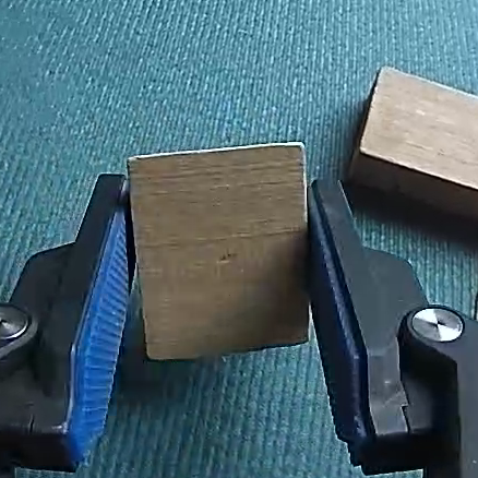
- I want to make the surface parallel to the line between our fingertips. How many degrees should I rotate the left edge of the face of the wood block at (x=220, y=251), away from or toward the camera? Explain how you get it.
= Normal (right, down, forward): [0.09, 0.27, -0.96]
Line between the fingertips: [1.00, 0.00, 0.05]
Result: Turn it 2 degrees away from the camera
